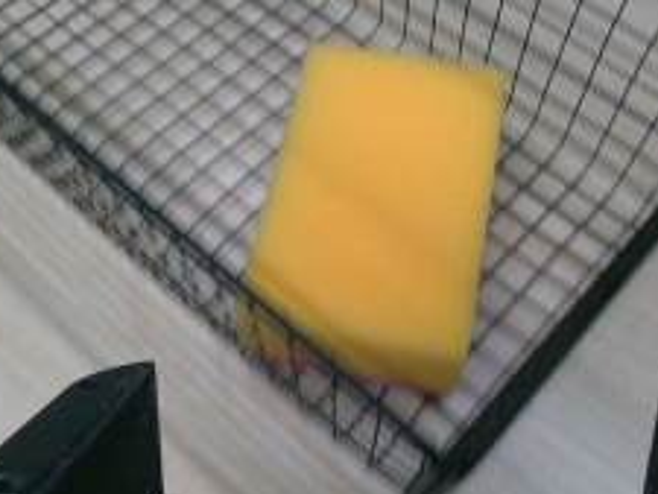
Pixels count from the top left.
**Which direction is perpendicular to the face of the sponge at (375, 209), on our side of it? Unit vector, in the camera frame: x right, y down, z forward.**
[-0.02, -0.50, -0.87]

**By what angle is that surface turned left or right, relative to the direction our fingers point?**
Left by 1 deg.

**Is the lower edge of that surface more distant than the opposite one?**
Nope.

